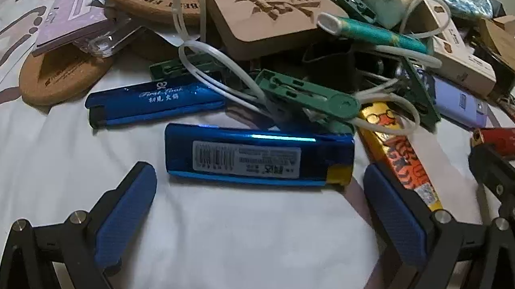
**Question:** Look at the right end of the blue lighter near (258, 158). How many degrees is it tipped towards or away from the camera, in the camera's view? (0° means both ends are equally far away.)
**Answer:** 1° away

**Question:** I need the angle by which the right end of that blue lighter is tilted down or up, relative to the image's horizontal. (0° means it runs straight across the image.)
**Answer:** 4° down

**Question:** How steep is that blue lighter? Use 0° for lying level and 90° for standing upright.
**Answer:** 1°

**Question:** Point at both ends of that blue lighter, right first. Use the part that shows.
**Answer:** (353, 162) and (163, 149)

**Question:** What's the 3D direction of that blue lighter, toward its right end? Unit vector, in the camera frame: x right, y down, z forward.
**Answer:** x=1.00, y=0.07, z=0.00

